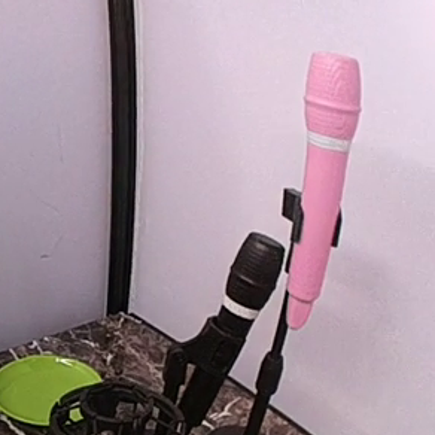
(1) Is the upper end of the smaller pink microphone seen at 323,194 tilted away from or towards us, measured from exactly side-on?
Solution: Towards.
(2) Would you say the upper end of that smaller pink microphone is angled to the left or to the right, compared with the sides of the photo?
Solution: Right.
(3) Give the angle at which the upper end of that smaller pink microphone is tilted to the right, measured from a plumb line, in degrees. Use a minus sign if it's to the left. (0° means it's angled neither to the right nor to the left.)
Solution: 1
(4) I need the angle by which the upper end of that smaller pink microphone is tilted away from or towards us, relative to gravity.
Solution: Towards by 9 degrees.
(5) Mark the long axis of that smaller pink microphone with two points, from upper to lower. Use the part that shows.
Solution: 338,54 and 293,329
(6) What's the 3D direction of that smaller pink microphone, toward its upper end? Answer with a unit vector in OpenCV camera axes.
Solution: [0.11, -0.91, -0.41]
